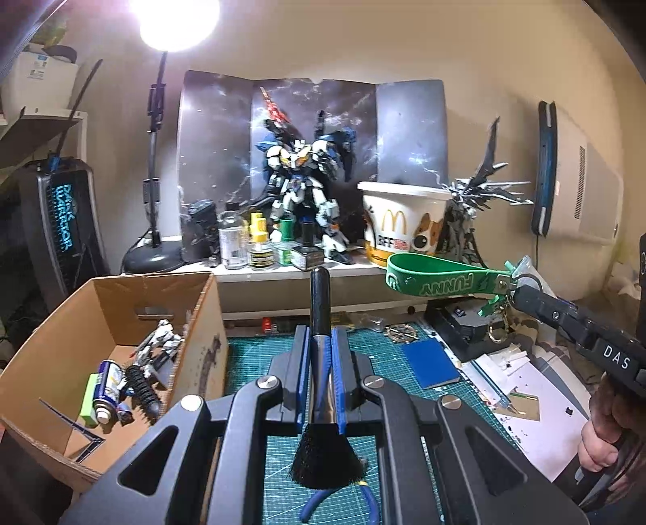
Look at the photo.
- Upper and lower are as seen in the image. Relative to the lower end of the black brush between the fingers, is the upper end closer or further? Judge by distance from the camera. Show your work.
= Ends: upper (319,267); lower (322,336)
Axis, lower to upper (right, down, forward): x=-0.04, y=-0.78, z=0.63
Result: further
